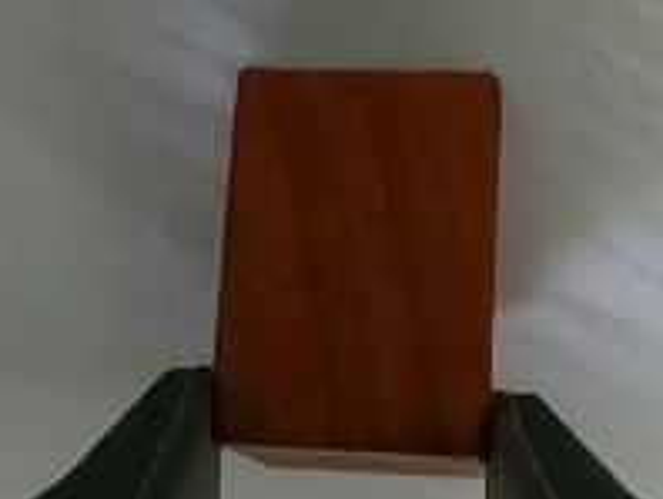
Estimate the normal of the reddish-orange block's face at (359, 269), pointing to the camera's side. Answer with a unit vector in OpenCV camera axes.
(-0.06, -0.04, -1.00)
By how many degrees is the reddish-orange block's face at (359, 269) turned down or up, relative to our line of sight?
Up by 2°
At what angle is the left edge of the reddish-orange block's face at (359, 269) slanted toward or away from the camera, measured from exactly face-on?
Away by 2°
